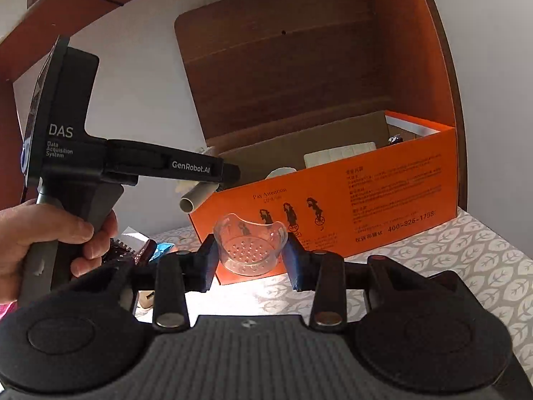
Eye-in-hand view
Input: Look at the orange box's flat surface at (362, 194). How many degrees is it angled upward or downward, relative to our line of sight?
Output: down by 21 degrees
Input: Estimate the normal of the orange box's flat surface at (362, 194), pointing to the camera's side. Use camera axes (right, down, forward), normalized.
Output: [0.02, 0.35, -0.94]
